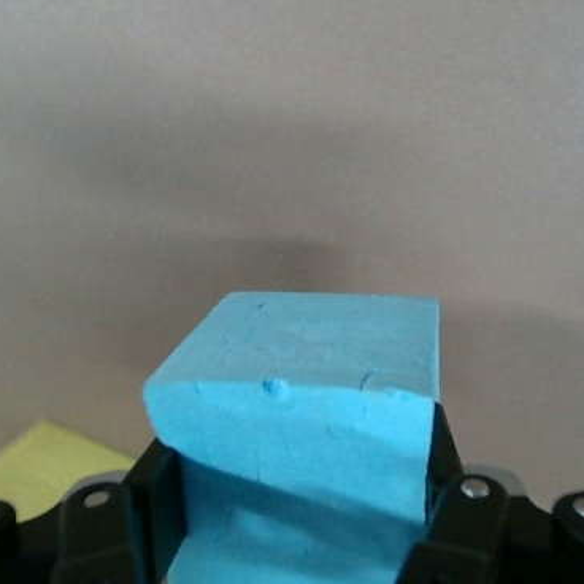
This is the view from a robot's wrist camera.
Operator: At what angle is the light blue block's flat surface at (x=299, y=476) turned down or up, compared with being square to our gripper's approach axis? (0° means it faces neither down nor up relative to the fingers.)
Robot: 6 deg down.
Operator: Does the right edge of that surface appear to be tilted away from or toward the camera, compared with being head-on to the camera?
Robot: Toward the camera.
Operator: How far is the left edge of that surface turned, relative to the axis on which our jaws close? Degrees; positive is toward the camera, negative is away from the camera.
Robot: -9
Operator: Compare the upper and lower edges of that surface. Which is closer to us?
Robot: The upper edge.
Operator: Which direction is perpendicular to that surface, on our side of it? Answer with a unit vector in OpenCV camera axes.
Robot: [-0.23, 0.36, -0.91]
